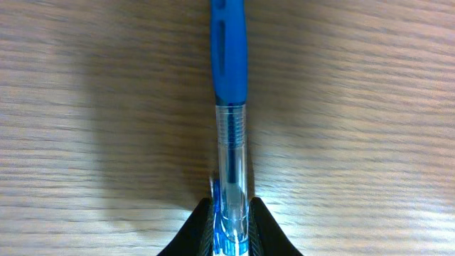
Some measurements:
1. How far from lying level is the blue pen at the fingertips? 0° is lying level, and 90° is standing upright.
1 degree
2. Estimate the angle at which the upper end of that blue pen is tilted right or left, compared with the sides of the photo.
0 degrees
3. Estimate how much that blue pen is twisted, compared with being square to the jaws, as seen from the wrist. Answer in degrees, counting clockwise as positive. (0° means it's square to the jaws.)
-1
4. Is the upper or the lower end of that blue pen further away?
lower
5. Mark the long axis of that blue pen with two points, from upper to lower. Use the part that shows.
(230, 0) and (231, 255)
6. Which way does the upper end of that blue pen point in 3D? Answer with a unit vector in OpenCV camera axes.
(-0.01, -0.96, -0.28)
